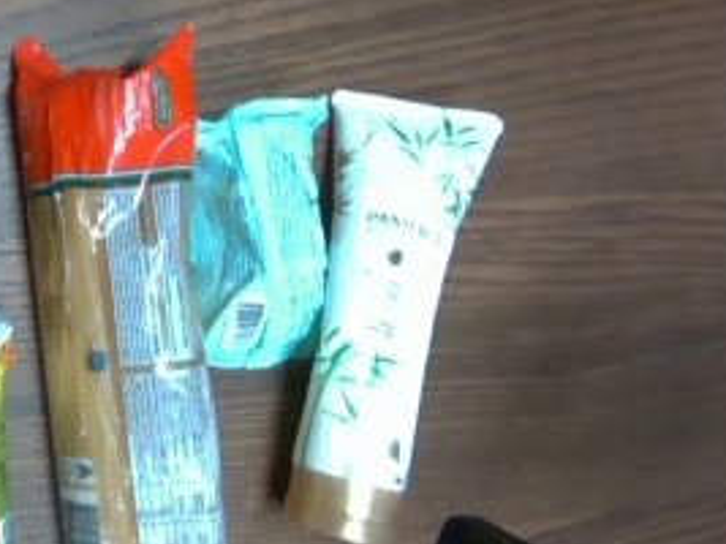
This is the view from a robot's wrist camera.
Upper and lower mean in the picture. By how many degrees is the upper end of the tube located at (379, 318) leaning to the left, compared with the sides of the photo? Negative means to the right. -10
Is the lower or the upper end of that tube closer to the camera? lower
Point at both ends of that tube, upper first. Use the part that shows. (417, 96) and (340, 538)
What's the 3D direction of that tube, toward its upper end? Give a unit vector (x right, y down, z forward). [0.16, -0.96, 0.24]
